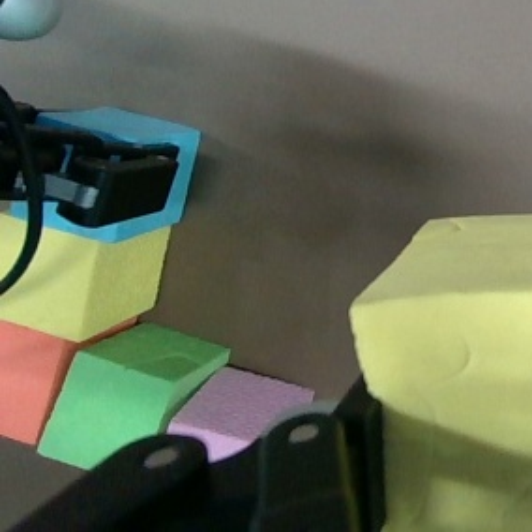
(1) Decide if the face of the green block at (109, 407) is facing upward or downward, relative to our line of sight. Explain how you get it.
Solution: Normal (right, down, forward): (-0.52, 0.17, -0.84)
Result: down
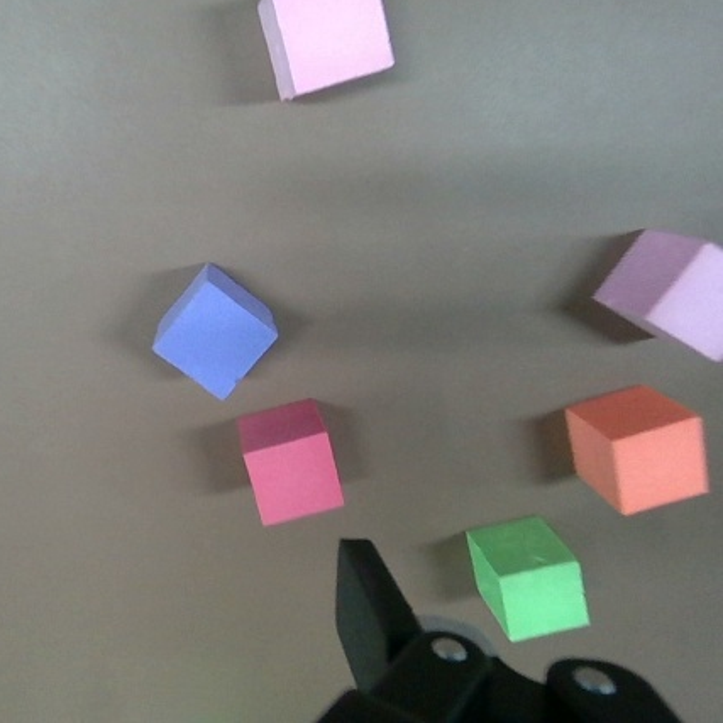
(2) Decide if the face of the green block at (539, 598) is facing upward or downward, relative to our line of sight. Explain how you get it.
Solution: Normal (right, down, forward): (0.25, 0.29, -0.92)
Result: down
